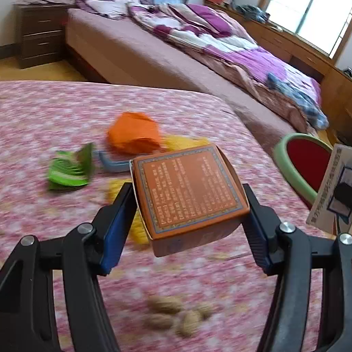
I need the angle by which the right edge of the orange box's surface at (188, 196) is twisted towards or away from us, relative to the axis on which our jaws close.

Away by 2°

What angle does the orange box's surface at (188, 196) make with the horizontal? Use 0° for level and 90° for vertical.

20°

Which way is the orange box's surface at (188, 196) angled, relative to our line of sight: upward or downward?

Up

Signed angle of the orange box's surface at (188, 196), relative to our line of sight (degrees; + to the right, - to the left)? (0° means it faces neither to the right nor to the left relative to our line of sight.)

3

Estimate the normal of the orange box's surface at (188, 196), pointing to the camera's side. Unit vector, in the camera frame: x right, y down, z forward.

x=0.00, y=-0.48, z=-0.88

